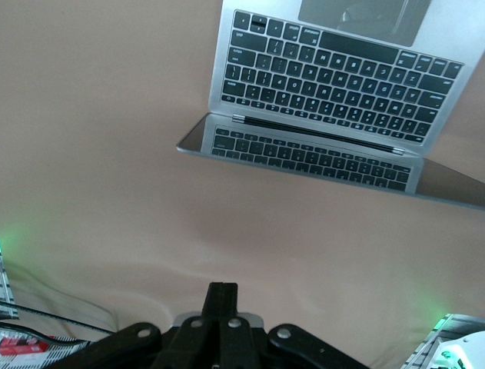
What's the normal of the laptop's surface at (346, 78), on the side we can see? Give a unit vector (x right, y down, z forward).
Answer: [-0.02, 0.48, -0.88]
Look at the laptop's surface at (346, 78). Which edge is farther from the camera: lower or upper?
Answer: lower
